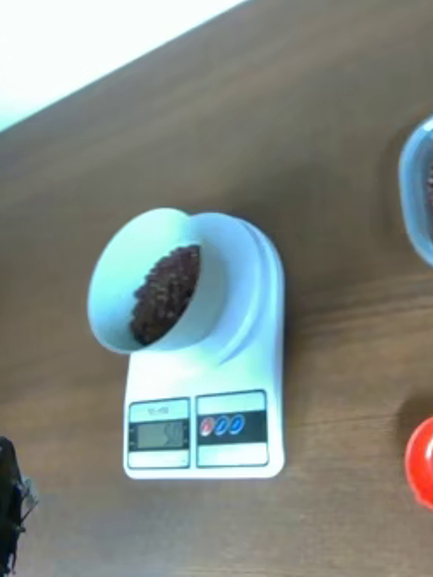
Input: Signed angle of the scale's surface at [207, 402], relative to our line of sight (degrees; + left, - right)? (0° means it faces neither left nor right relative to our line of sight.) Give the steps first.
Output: Normal (right, down, forward): (-0.60, -0.19, -0.78)
Result: 38
